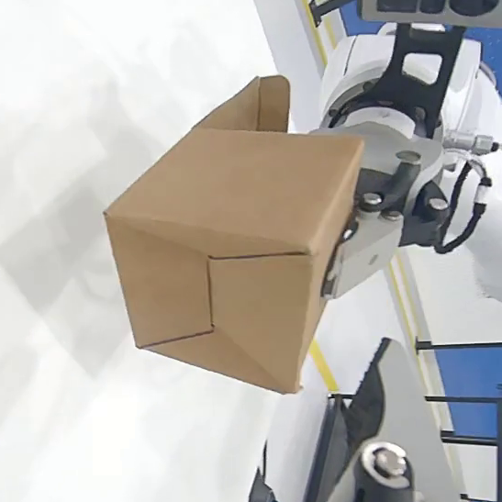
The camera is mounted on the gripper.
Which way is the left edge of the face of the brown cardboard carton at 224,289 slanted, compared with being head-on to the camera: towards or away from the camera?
Away from the camera

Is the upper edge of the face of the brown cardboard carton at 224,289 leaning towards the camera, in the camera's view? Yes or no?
Yes

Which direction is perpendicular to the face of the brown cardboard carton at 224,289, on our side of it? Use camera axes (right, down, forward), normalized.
(-0.32, 0.52, -0.79)

